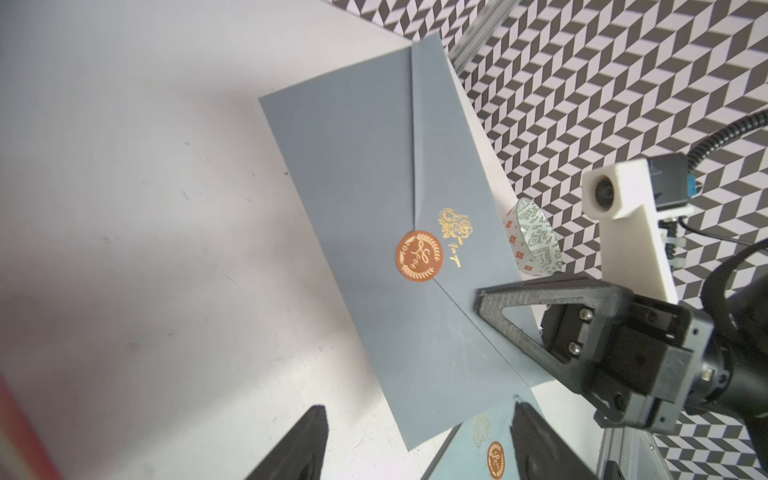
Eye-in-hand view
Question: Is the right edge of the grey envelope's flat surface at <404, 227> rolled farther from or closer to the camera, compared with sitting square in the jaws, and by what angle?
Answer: Farther from the camera by 6 degrees

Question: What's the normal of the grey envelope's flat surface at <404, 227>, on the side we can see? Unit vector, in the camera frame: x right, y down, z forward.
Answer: (0.02, -0.01, -1.00)

